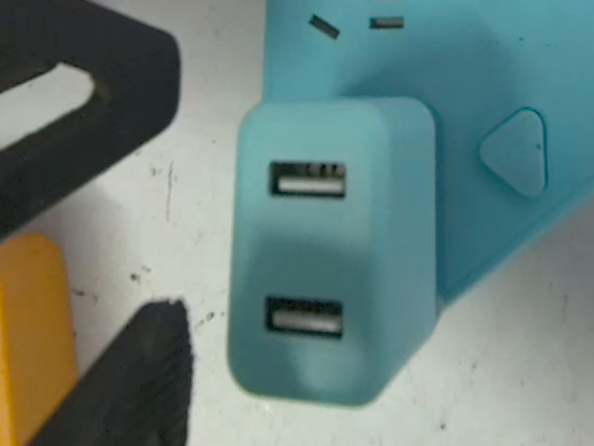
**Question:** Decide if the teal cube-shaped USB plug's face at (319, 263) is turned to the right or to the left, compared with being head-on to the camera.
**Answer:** left

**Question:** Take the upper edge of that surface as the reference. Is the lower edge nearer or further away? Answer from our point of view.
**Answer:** further away

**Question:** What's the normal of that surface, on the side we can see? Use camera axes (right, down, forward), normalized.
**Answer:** [-0.29, 0.14, -0.95]

